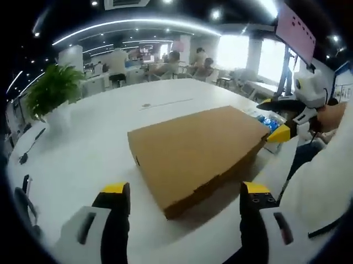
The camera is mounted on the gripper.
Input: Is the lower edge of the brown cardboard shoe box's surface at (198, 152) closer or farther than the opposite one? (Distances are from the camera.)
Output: closer
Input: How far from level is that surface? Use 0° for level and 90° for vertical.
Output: 1°
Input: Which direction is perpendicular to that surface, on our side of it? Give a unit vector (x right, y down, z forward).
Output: [0.01, -0.80, -0.60]
